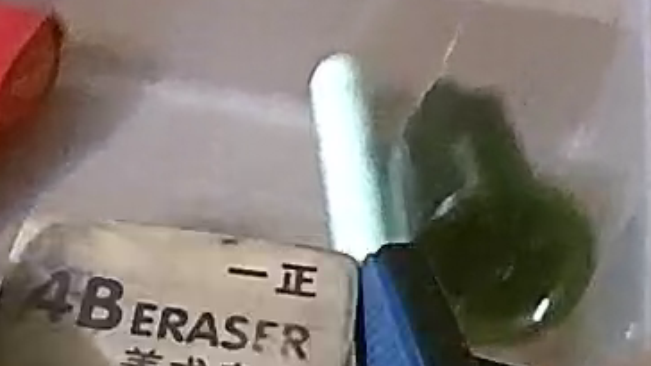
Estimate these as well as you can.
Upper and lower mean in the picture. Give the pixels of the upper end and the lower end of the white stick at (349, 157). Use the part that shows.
(331, 54) and (367, 259)
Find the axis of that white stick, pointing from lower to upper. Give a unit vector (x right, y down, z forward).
[-0.10, -0.69, 0.72]
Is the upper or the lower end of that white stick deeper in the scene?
the upper end
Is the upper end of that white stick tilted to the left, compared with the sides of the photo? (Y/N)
Y
